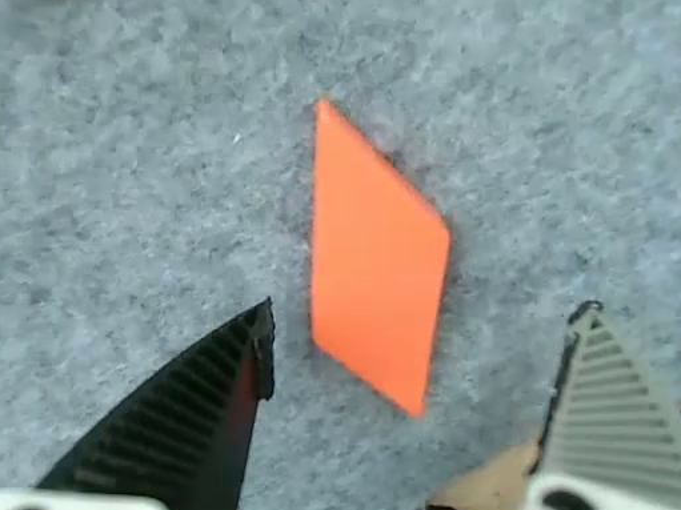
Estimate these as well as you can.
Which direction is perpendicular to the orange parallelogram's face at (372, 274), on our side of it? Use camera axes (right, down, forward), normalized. (0.07, 0.49, -0.87)
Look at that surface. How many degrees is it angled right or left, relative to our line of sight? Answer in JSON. {"direction": "right", "degrees": 7}
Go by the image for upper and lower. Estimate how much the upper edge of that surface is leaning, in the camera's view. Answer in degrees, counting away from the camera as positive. -32
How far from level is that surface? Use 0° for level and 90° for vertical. 2 degrees
